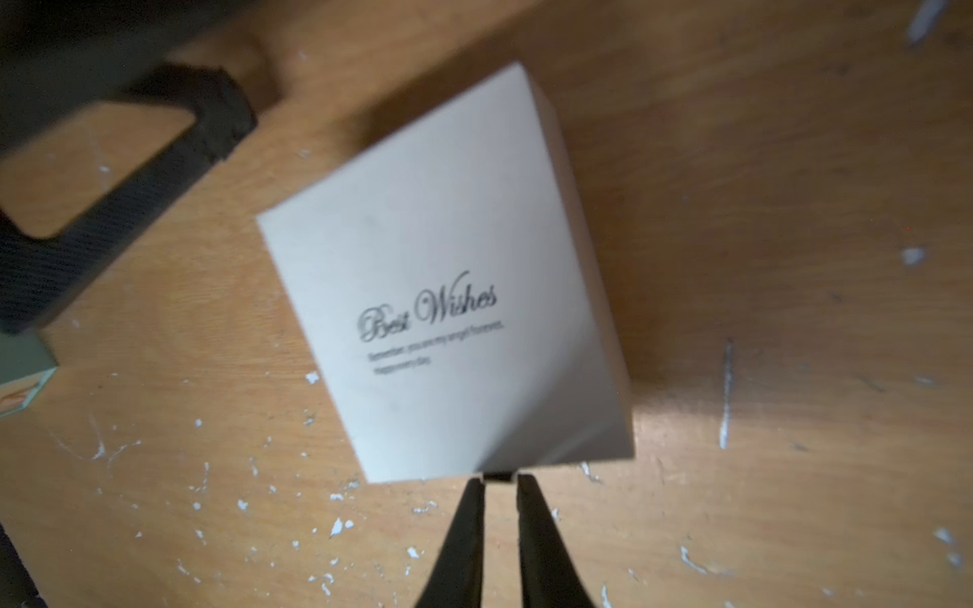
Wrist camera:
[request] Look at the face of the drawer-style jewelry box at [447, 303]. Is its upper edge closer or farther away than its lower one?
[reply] closer
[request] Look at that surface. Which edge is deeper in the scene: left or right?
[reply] left
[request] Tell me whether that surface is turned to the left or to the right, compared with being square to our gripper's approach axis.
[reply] left
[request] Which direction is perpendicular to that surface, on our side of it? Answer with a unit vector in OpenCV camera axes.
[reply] x=-0.30, y=0.23, z=-0.93
